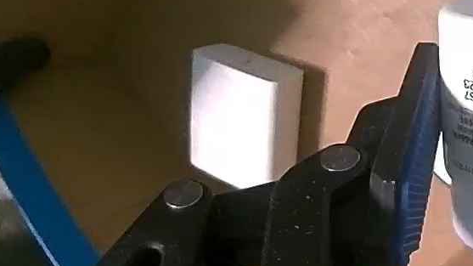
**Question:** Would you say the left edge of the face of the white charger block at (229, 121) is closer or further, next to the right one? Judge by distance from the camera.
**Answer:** further

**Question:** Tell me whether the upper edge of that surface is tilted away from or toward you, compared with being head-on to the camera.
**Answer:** toward

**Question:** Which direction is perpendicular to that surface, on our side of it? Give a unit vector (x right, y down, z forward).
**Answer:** [-0.59, 0.29, -0.75]

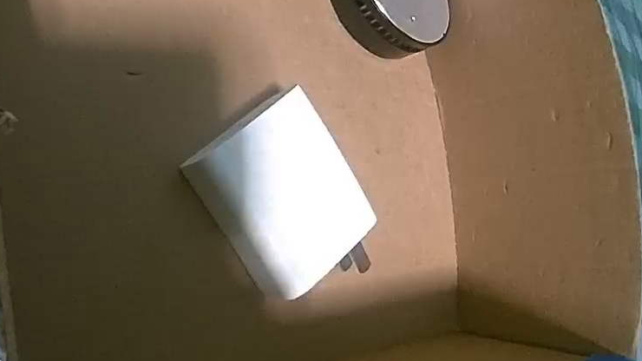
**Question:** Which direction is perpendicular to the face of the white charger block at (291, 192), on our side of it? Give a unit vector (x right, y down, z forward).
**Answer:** [0.57, -0.12, -0.82]

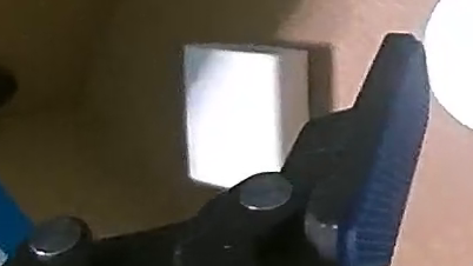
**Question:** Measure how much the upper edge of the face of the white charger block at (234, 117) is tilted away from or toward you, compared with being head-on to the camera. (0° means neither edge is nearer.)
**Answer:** toward by 10 degrees

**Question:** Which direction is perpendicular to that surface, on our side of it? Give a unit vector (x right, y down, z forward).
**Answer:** [-0.57, 0.16, -0.80]

